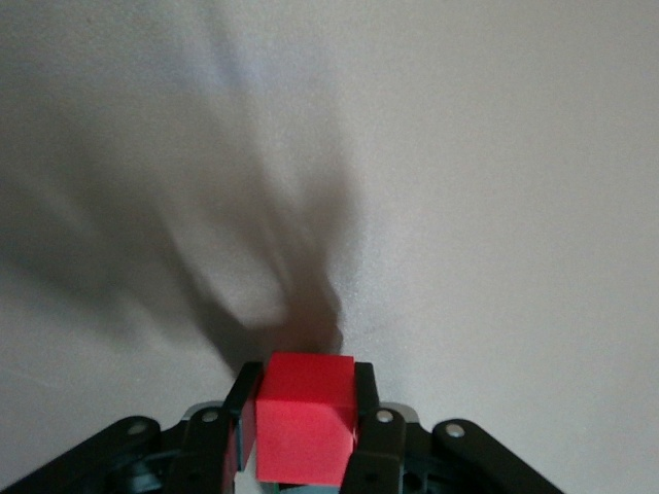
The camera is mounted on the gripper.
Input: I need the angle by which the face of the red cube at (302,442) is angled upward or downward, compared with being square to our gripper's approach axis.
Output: down by 6 degrees
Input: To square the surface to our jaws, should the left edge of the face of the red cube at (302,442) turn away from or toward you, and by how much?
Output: turn it toward me by 2 degrees
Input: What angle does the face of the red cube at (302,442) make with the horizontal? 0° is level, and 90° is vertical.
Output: 19 degrees
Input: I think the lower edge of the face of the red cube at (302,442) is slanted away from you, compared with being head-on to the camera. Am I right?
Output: yes
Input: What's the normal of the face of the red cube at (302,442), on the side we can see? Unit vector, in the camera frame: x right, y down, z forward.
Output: [-0.04, 0.19, -0.98]
